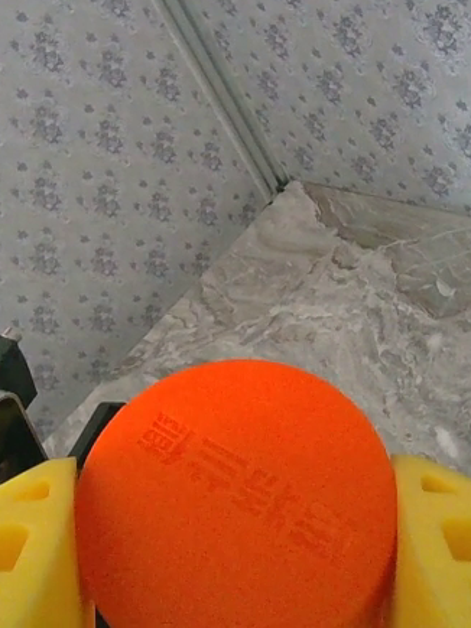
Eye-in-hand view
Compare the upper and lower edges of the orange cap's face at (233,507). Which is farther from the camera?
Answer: The upper edge.
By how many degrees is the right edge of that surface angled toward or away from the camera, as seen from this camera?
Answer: 2° toward the camera.
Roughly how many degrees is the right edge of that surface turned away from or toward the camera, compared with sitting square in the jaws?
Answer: 1° toward the camera.
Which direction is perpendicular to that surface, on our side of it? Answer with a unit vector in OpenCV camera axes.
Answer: (-0.03, -0.57, -0.82)
